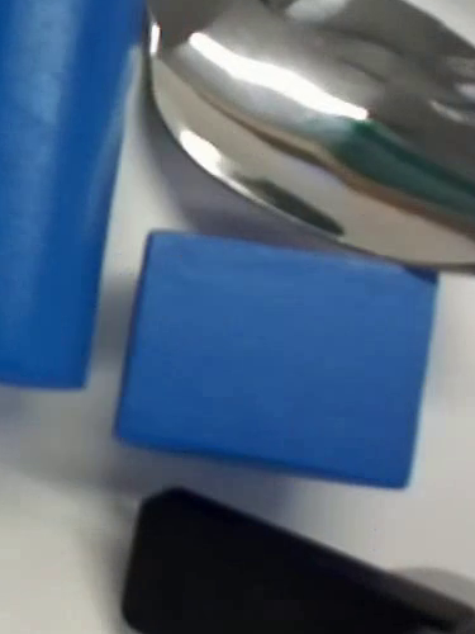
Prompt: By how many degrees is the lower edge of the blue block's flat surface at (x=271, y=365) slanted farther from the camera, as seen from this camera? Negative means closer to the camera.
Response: -3

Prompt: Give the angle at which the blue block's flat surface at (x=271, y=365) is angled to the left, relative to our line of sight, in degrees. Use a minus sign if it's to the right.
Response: -21

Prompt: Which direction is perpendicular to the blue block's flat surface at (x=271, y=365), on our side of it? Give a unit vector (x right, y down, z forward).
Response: (0.34, -0.09, -0.94)

